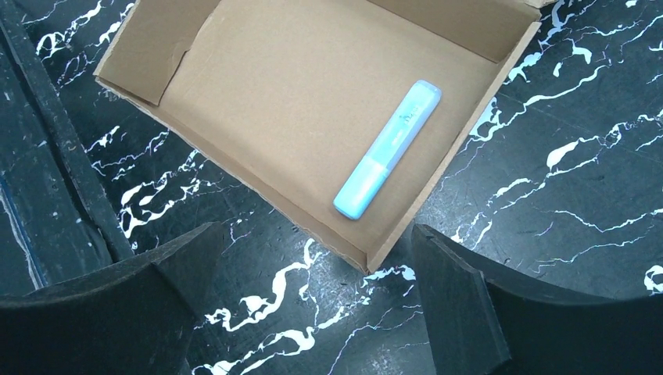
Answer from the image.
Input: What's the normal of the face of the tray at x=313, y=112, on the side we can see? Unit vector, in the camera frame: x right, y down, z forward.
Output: [-0.20, -0.12, -0.97]
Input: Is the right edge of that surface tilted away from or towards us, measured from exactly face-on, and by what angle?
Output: 15° towards us
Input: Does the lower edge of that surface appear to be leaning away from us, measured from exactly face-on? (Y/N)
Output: N
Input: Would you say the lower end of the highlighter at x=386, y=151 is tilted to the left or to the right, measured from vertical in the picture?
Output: To the left
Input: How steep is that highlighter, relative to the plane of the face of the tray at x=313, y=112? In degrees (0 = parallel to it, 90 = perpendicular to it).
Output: 2°
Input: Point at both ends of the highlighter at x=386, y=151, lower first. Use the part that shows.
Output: x=343, y=215 and x=431, y=83
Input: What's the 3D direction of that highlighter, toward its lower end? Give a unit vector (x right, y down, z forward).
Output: [-0.56, 0.83, -0.03]
